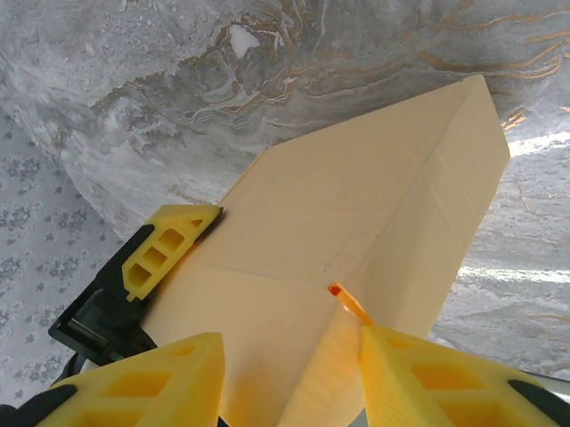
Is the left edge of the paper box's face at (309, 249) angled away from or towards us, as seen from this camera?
Away.
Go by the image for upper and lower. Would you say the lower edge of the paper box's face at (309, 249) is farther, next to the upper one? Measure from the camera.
No.
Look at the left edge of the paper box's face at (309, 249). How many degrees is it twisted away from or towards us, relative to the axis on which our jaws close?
Away by 35°.
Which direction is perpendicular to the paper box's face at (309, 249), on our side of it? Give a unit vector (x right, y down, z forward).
(-0.59, -0.69, -0.43)
